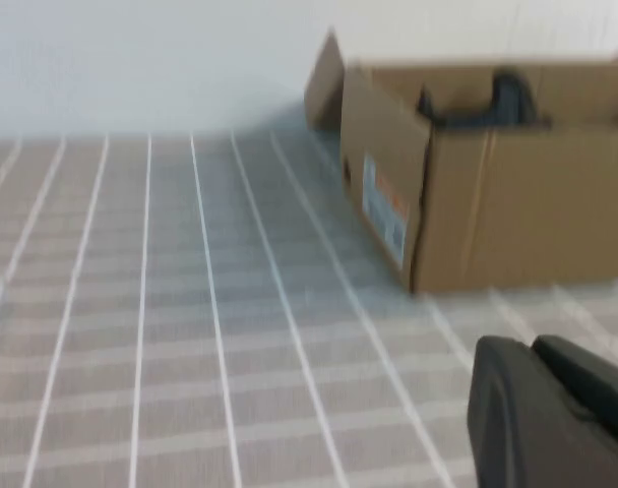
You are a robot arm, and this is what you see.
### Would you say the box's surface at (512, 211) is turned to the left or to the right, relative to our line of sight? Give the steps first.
Normal (right, down, forward): [0.17, 0.51, -0.84]
Result: right

